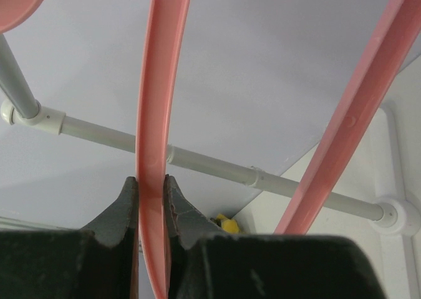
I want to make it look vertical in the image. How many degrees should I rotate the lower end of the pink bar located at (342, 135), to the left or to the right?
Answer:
Turn it right by 28°.
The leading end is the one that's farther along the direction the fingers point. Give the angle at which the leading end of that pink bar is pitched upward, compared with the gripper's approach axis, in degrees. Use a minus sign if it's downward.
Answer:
59
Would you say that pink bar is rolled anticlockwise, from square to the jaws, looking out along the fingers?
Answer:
No.
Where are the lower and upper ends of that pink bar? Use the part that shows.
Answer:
(287, 239) and (416, 0)
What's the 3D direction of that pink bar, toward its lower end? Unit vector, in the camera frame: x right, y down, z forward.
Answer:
x=-0.32, y=0.91, z=0.27
